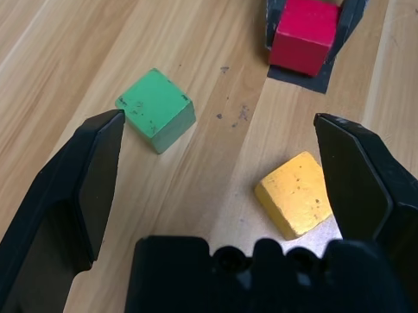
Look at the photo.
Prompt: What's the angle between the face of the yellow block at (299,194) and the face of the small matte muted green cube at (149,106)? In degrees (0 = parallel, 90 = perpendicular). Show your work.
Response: Normal (right, down, forward): [-0.03, -0.26, -0.97]
Other normal: [-0.03, -0.25, -0.97]
Result: 0°.

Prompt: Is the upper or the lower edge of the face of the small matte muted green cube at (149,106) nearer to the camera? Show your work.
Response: Normal (right, down, forward): [-0.03, -0.25, -0.97]
Result: The lower edge.

